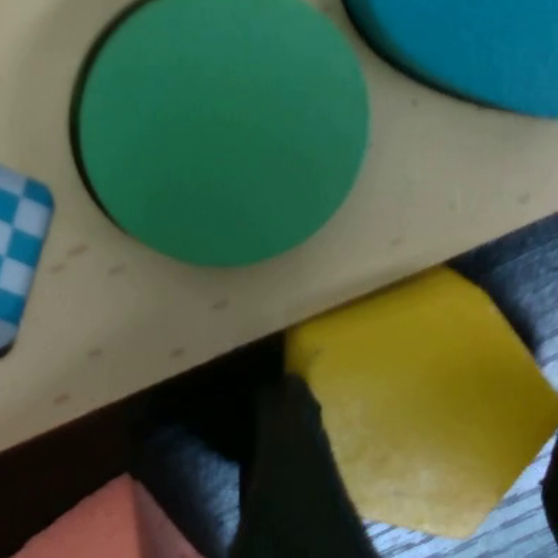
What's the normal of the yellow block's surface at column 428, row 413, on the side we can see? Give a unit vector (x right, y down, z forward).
[0.19, 0.20, -0.96]

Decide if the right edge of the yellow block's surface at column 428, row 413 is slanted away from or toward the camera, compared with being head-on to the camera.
Away

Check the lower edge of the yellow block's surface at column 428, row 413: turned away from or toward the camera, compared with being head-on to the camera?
Away

